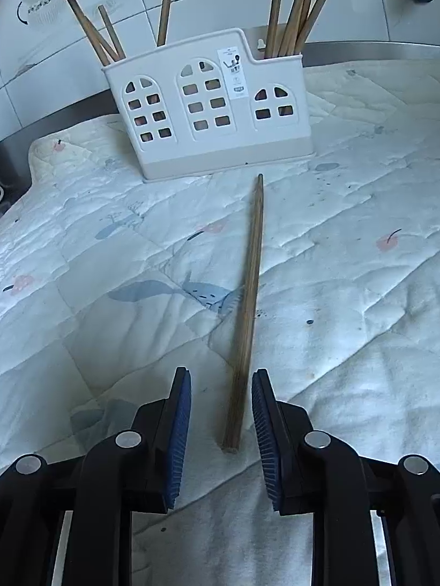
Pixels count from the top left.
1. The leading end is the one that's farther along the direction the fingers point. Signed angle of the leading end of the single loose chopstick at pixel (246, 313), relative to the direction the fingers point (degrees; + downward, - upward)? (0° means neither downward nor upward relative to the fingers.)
-32
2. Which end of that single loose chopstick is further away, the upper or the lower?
The upper end.
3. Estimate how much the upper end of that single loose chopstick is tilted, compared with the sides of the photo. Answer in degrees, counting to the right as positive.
6
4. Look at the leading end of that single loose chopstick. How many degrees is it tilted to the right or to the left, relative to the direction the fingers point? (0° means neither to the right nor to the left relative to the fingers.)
10 degrees to the right.
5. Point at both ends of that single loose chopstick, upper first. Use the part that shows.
(260, 174) and (229, 451)
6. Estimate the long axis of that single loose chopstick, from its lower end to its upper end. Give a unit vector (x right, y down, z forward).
x=0.14, y=-0.71, z=0.69
